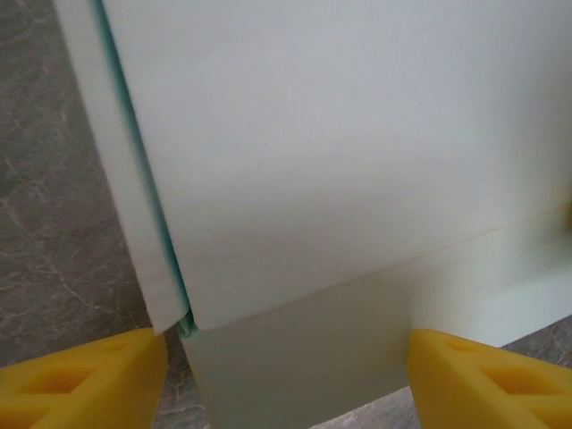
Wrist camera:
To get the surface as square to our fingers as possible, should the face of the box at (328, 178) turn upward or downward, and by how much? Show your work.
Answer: Normal (right, down, forward): x=0.27, y=0.06, z=-0.96
Fingers: x=0.00, y=-0.43, z=0.90
Result: Turn it 22 degrees down
